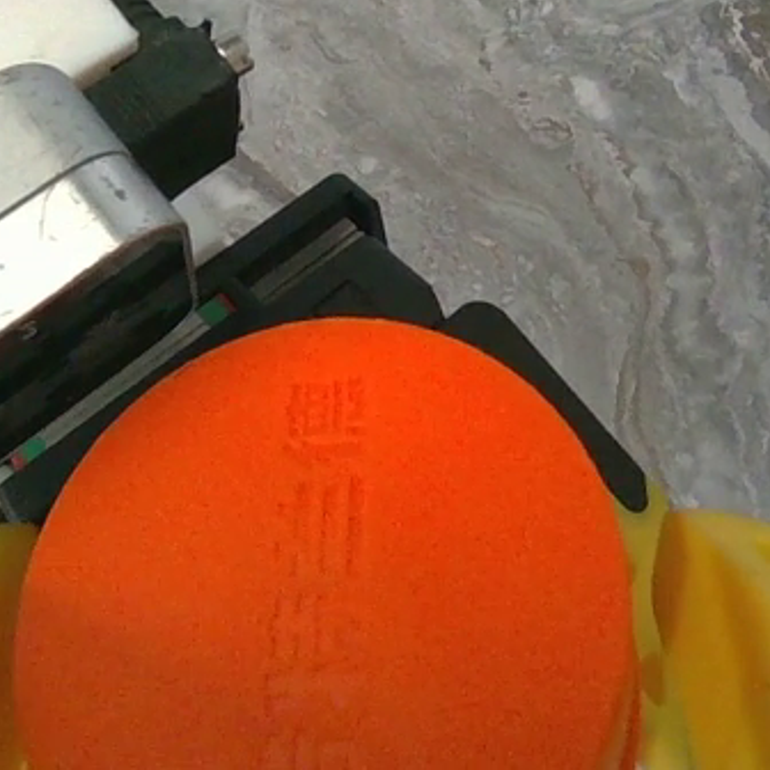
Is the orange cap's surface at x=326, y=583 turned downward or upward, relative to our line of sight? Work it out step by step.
Normal (right, down, forward): (-0.04, -0.44, -0.90)
Result: Up
